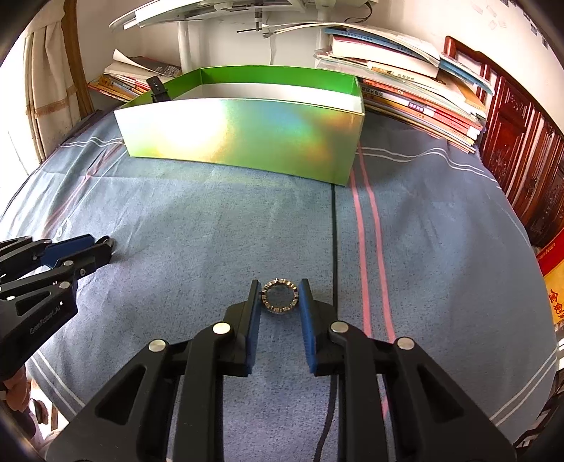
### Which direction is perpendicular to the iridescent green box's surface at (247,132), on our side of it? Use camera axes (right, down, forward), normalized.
[-0.25, 0.77, -0.59]

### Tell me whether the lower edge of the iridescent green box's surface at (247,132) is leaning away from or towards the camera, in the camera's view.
Away

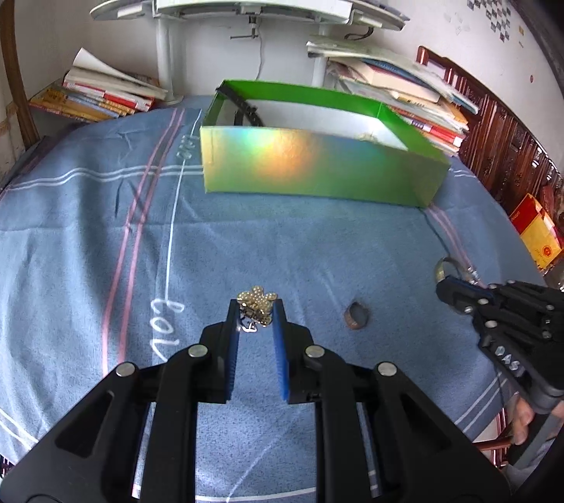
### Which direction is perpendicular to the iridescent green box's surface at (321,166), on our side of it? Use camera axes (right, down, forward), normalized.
[0.08, 0.81, -0.58]

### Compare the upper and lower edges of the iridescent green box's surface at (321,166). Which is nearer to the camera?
Upper

